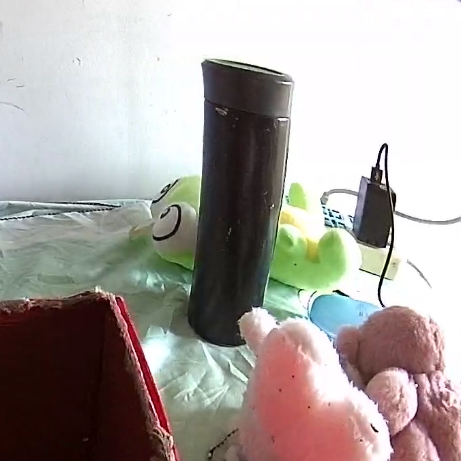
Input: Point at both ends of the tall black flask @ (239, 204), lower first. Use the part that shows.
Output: (214, 344) and (248, 63)
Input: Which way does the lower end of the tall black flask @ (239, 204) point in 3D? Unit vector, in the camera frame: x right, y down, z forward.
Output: [-0.18, 0.91, 0.38]
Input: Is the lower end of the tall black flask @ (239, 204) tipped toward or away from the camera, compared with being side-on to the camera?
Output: Away from the camera
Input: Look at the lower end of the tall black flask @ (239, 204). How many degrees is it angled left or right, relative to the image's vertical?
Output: 7 degrees left
